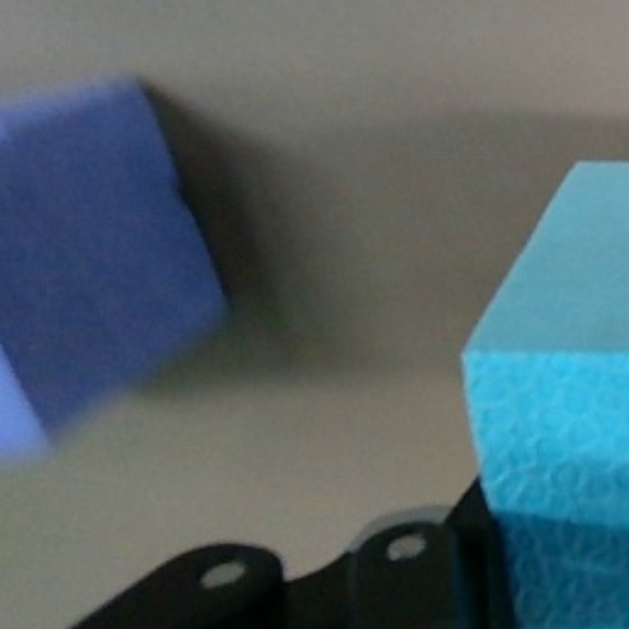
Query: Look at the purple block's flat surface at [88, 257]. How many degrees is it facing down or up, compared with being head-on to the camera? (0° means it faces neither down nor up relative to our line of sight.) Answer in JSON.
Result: {"direction": "up", "degrees": 9}
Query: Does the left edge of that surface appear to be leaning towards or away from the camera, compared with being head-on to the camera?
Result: Towards
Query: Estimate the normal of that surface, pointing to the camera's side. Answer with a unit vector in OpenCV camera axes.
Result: (0.84, -0.09, -0.54)
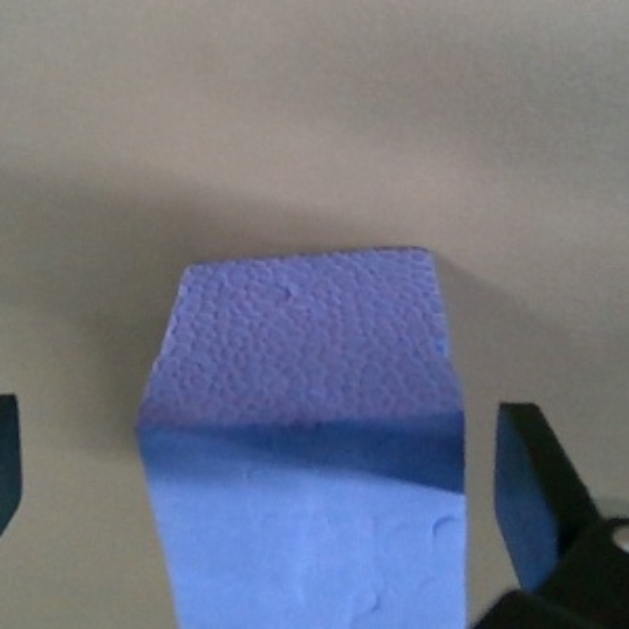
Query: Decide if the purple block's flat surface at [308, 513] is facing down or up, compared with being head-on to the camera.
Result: Down
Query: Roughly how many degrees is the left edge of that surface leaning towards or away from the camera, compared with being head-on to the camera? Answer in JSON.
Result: {"direction": "away", "degrees": 2}
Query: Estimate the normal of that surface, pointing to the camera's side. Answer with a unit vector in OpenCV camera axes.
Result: (-0.02, 0.56, -0.83)
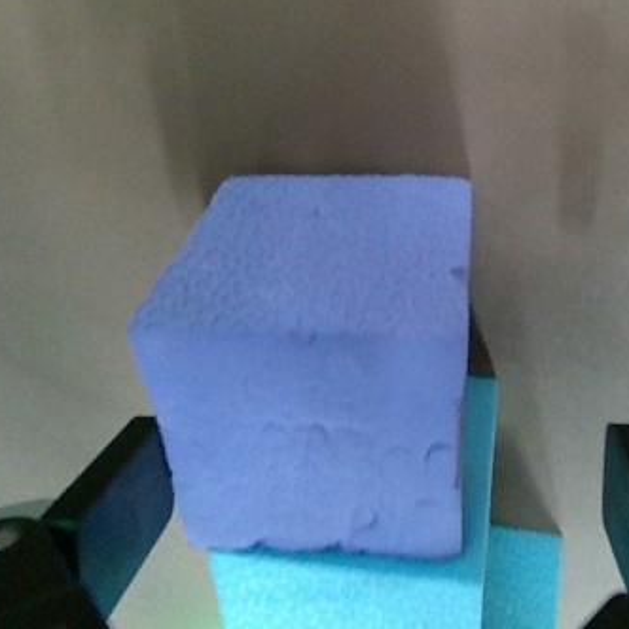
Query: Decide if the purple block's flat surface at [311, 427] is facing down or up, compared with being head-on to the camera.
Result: Down
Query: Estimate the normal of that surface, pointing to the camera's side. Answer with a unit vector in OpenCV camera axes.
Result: (-0.24, 0.60, -0.76)
